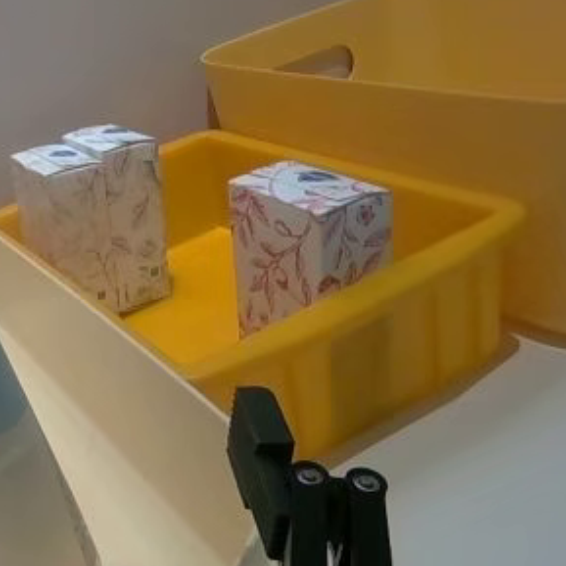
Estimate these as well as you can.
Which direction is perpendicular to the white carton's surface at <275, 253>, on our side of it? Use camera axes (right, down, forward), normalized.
(-0.80, 0.30, -0.52)
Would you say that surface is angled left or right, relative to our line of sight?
Left.
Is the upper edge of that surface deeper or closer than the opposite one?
Closer.
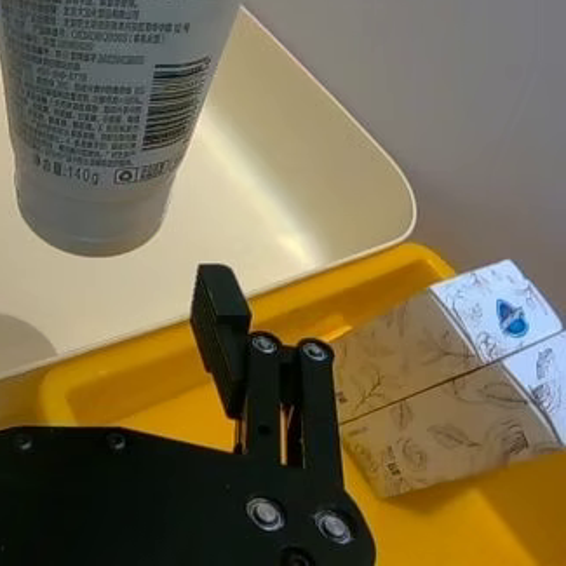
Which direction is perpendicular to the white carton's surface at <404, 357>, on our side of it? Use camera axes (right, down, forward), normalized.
(-0.66, 0.28, -0.70)
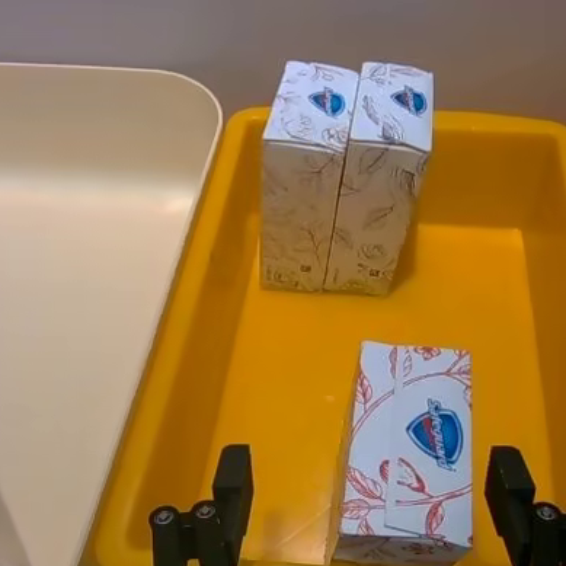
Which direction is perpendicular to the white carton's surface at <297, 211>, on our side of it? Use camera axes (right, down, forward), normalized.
(-0.13, 0.77, -0.63)
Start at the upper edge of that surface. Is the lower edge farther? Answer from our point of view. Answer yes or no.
Yes.
